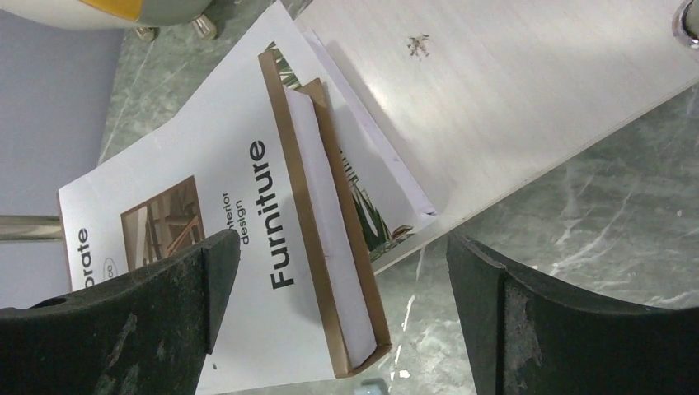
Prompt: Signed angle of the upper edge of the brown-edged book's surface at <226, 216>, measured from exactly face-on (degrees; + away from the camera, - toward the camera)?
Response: 3

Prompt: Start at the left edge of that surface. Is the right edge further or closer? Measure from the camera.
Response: Closer.

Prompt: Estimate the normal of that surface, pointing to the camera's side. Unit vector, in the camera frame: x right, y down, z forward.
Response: x=-0.47, y=-0.07, z=-0.88

